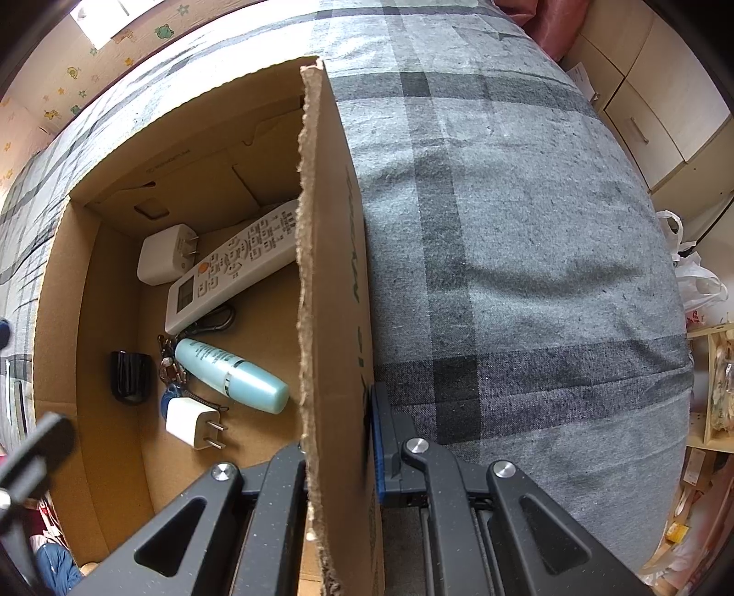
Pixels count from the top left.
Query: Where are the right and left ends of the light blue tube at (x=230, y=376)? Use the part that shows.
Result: (x=286, y=403) and (x=176, y=346)
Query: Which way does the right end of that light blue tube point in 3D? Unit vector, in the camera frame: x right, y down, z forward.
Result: [0.94, 0.31, -0.16]
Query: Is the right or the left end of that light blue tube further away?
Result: The left end
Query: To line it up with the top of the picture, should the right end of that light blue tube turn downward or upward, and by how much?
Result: Turn it 28 degrees upward
